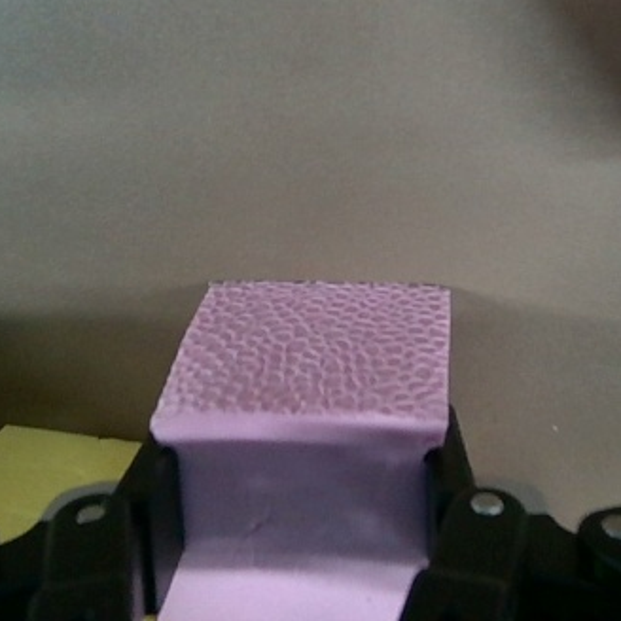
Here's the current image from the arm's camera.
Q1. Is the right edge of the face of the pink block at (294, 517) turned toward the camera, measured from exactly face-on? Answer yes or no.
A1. Yes.

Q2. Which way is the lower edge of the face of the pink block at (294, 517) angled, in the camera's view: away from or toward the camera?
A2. Away.

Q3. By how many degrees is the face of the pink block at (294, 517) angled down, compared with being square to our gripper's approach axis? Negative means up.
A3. 3

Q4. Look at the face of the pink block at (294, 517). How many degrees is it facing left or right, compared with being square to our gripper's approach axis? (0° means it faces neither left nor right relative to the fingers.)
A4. Left by 3°.

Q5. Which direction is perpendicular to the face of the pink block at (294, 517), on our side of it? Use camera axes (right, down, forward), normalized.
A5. [-0.11, 0.36, -0.93]

